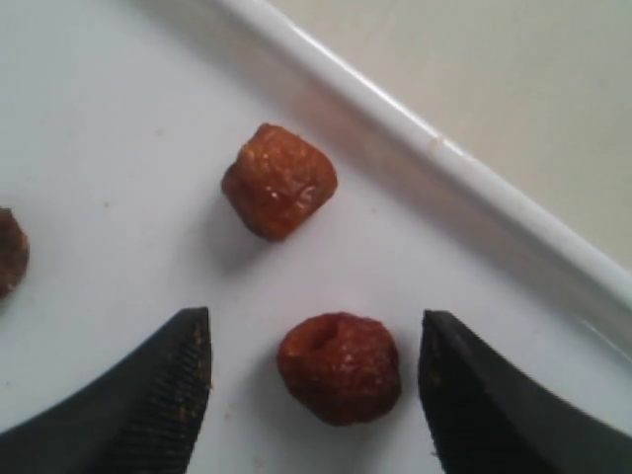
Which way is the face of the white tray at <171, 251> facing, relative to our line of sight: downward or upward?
Downward
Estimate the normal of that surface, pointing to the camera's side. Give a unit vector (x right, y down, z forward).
[0.03, 0.17, -0.99]
